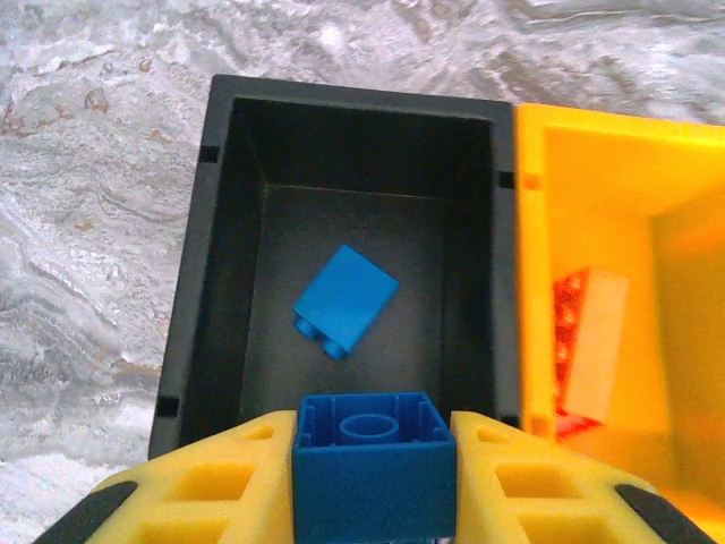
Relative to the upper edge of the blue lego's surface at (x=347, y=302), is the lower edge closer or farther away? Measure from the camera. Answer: closer
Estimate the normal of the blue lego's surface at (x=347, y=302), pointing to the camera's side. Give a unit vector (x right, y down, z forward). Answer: [0.04, -0.24, -0.97]
